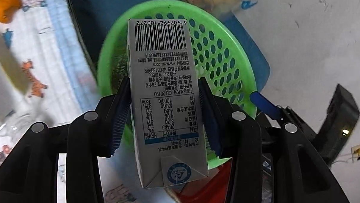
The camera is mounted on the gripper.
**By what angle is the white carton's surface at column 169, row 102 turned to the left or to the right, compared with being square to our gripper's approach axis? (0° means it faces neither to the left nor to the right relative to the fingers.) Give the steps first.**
Normal (right, down, forward): [0.22, -0.12, -0.97]
Fingers: [-0.09, -0.58, 0.81]
Result: right by 9 degrees

